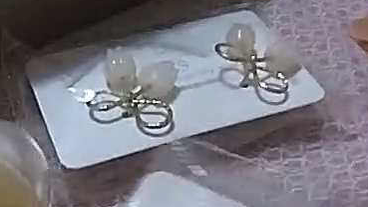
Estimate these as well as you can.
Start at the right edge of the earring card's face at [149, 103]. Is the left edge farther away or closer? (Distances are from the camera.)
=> closer
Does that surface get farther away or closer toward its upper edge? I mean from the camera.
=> farther away
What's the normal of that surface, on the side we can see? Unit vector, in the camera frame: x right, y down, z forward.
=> (0.18, -0.60, -0.78)
